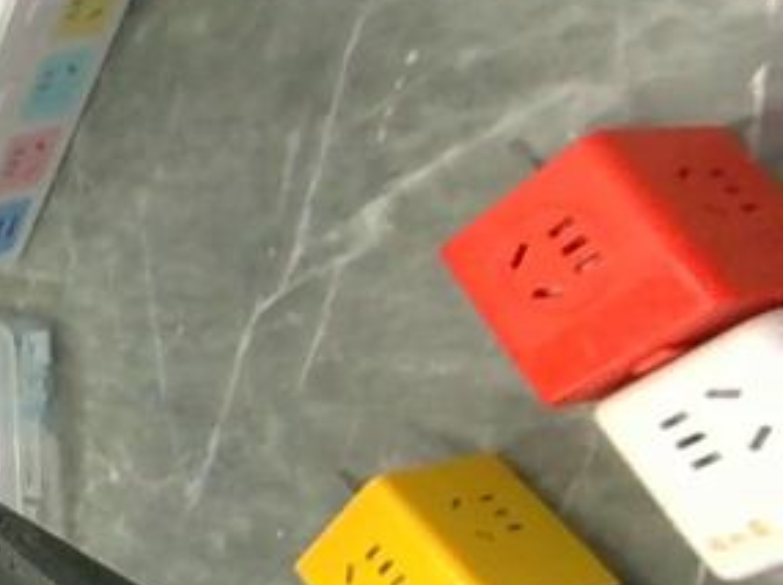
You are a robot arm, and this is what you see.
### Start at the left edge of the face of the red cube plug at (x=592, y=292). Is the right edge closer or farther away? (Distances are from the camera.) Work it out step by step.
Normal (right, down, forward): (-0.62, 0.08, -0.78)
Result: closer

